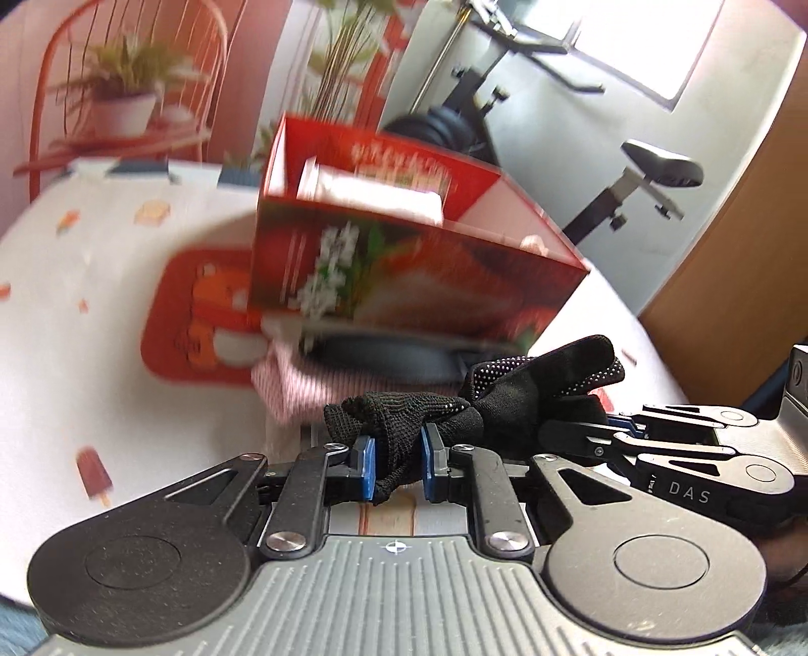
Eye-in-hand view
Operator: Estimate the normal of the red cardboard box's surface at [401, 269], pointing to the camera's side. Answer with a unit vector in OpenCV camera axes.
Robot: x=0.20, y=0.71, z=-0.68
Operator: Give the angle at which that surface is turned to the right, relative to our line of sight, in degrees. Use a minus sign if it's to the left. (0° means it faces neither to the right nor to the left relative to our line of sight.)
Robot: 14
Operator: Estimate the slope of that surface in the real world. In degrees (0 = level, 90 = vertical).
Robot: 89 degrees.
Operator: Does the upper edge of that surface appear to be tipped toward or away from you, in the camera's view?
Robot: Toward me.
